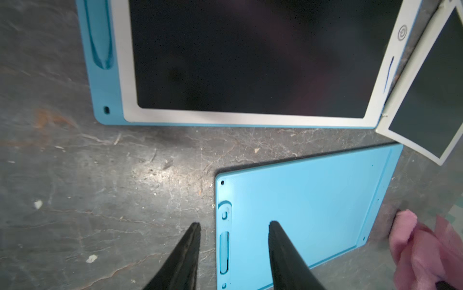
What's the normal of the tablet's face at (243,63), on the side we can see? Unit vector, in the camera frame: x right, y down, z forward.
x=0.32, y=0.35, z=-0.88
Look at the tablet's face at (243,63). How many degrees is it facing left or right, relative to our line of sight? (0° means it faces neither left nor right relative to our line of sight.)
right by 23 degrees
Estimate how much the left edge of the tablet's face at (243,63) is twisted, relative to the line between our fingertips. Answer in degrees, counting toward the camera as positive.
19
